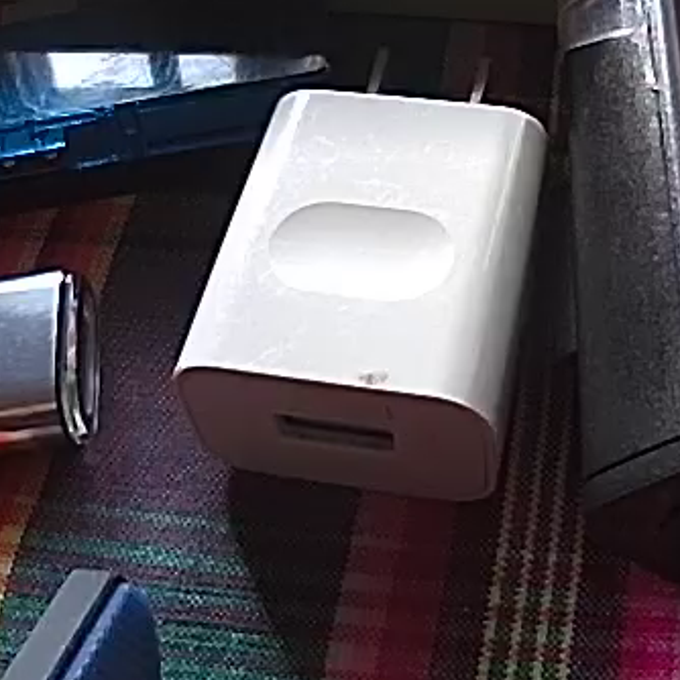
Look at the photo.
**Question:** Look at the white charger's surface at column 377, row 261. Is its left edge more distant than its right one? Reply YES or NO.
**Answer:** YES

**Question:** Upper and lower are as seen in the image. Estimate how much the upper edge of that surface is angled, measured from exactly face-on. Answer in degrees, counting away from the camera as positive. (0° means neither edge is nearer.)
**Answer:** 39

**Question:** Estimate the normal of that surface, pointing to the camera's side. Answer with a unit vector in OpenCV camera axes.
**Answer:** (-0.14, -0.57, -0.81)

